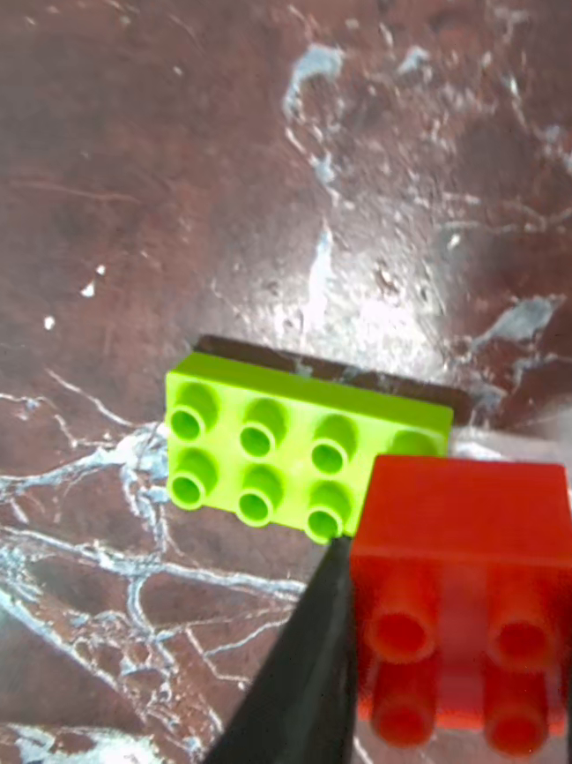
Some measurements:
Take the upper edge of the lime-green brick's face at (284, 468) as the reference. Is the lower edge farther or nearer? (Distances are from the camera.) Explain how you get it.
Normal (right, down, forward): [-0.40, 0.44, -0.80]
Result: farther
